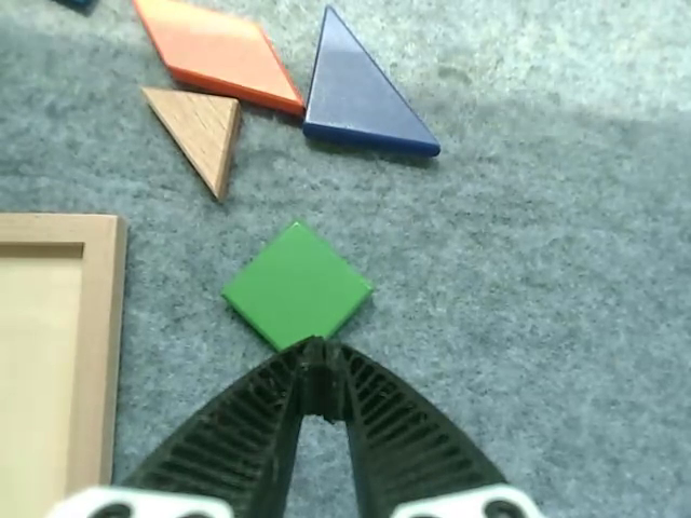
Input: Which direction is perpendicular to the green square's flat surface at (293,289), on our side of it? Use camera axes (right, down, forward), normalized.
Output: x=0.02, y=-0.18, z=-0.98
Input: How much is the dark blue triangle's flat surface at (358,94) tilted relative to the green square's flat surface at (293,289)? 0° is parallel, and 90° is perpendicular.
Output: 2°.
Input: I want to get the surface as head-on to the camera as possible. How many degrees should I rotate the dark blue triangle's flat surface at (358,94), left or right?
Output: Turn it 3° left.
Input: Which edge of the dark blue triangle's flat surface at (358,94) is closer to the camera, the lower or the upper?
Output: Lower.
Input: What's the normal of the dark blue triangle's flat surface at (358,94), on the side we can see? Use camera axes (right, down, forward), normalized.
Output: x=0.02, y=-0.14, z=-0.99
